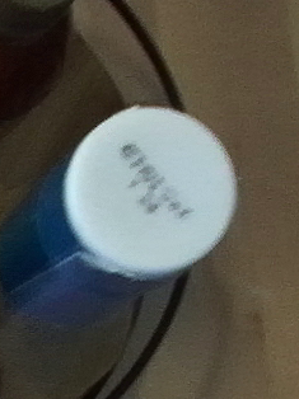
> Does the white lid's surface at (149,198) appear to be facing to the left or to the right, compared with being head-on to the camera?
Right
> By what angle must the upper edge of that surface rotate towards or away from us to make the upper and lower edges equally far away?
Turn it towards us by 20 degrees
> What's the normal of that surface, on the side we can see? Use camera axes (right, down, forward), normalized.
[0.37, -0.32, -0.87]
